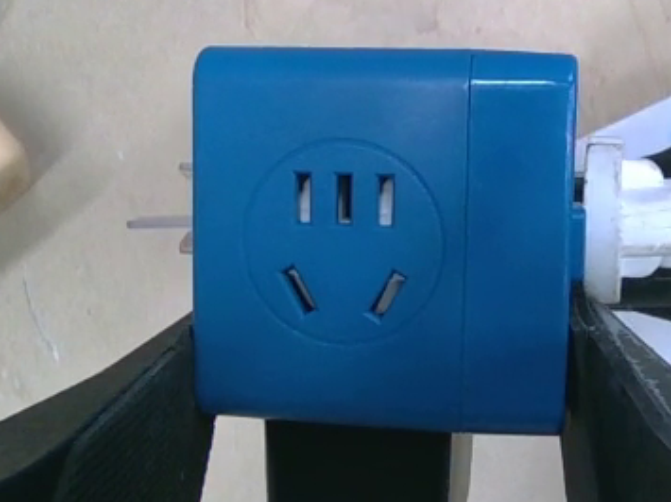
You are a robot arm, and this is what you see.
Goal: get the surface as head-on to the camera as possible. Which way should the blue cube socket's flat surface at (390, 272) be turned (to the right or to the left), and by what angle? turn it right by 9 deg
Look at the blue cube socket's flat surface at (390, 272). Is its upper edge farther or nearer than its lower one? nearer
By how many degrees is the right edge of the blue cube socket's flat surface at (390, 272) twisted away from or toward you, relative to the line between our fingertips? toward by 6 deg
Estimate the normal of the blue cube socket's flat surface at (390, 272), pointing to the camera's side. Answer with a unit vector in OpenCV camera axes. x=-0.22, y=0.11, z=-0.97
